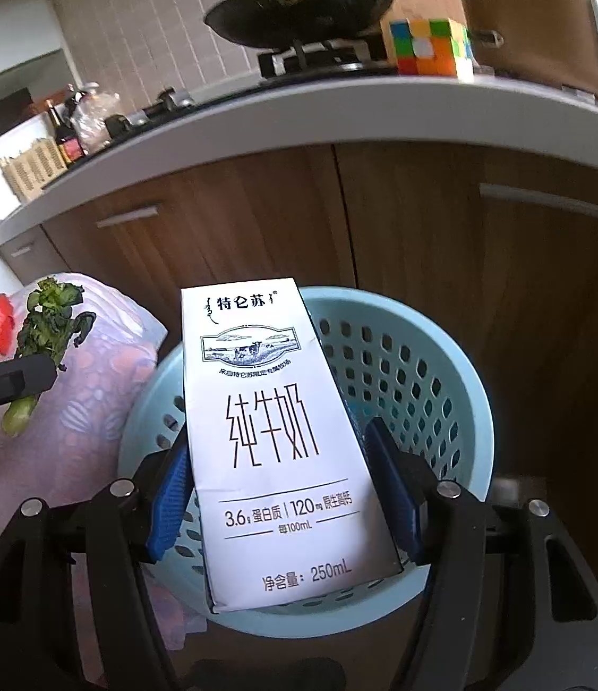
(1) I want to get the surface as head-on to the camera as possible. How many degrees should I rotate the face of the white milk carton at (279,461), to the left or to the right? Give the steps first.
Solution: Normal (right, down, forward): [0.07, -0.66, -0.75]
Result: turn it 1° to the left
